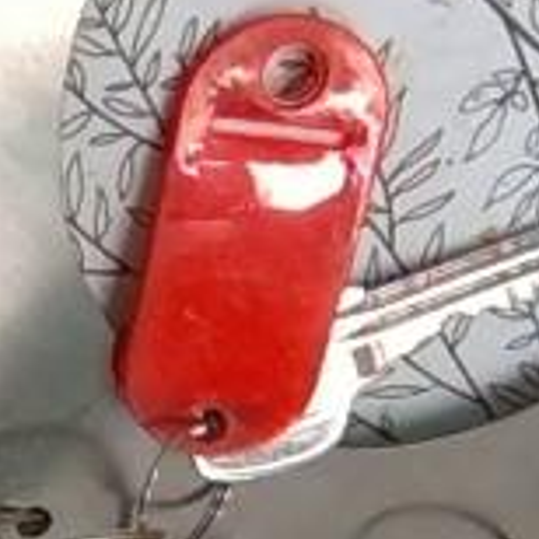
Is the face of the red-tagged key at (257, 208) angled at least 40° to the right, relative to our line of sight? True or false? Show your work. Normal (right, down, forward): [0.34, 0.19, -0.92]
Result: false
